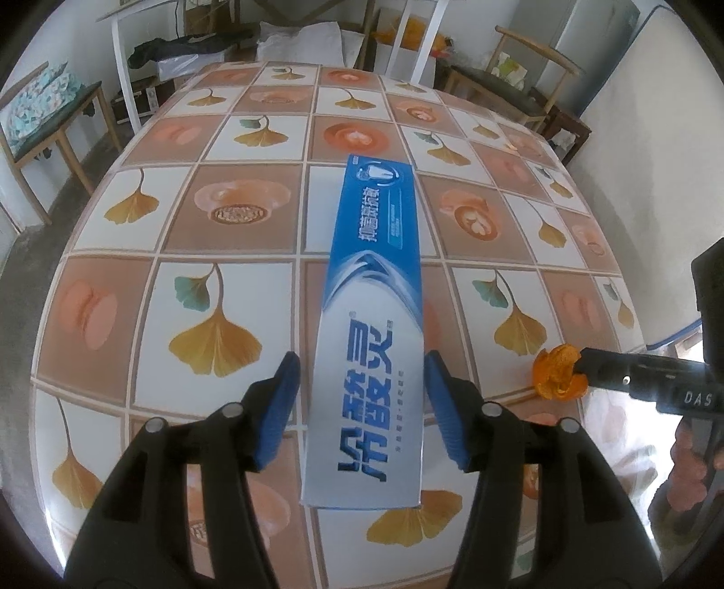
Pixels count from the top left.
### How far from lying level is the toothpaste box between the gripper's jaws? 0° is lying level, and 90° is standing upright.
1°.

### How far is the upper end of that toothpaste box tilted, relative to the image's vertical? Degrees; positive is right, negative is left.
4

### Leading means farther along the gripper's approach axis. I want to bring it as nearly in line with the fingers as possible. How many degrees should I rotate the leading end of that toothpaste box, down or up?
Turn it down by 44°.

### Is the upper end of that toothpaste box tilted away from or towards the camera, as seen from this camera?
Away.

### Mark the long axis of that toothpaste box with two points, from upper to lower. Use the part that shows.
(x=383, y=156) and (x=357, y=512)

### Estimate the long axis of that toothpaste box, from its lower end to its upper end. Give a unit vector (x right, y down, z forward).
(0.08, -0.86, 0.50)

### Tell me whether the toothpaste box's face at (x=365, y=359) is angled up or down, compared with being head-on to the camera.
Up.

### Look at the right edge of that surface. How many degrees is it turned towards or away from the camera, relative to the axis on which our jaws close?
Away by 8°.

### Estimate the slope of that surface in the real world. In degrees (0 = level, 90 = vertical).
2°.

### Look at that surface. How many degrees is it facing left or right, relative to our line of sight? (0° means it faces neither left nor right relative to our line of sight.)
Right by 10°.

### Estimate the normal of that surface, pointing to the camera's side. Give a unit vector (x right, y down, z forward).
(0.16, -0.48, -0.86)

